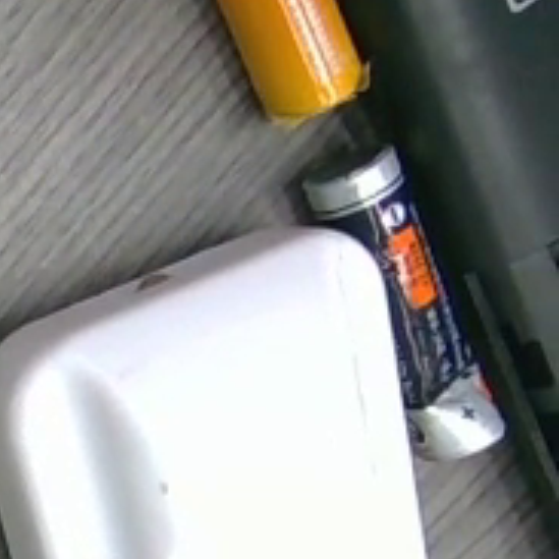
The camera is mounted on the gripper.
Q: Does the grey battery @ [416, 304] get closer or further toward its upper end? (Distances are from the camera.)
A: Closer.
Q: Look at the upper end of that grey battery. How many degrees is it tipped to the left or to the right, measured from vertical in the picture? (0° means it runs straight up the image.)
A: 20° to the left.
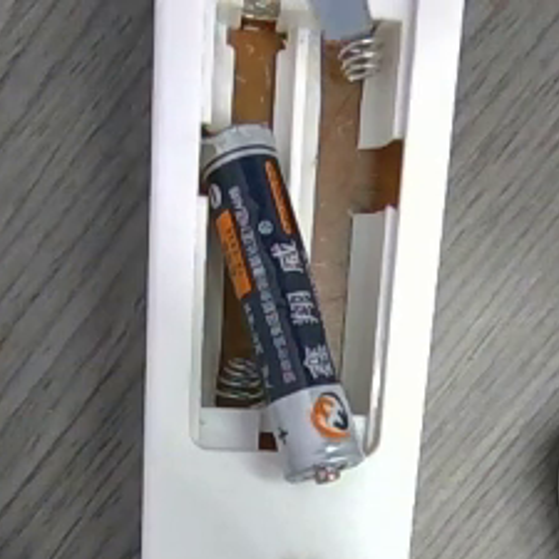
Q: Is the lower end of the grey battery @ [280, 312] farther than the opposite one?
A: No.
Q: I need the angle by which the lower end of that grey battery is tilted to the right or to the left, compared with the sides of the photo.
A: 15° to the right.
